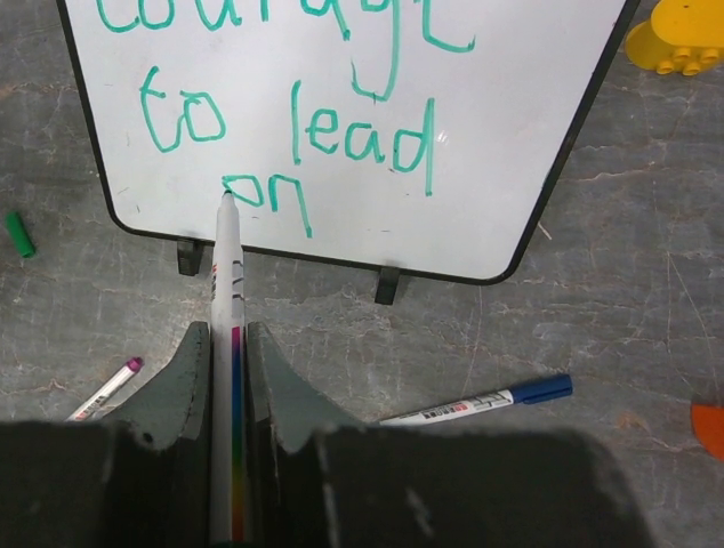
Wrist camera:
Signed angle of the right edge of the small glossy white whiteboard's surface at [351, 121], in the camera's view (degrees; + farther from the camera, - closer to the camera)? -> -6
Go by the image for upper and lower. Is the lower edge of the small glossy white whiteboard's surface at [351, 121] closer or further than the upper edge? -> Further.
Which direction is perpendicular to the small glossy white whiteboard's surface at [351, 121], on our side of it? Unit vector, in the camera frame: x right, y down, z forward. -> [-0.09, 0.65, -0.75]
